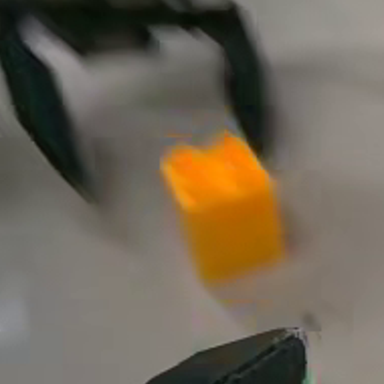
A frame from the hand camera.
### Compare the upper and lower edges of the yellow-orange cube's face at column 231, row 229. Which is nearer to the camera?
upper

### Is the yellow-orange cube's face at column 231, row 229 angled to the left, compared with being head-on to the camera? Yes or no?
no

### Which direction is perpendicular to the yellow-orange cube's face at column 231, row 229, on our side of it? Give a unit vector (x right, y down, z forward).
x=0.26, y=0.52, z=-0.81

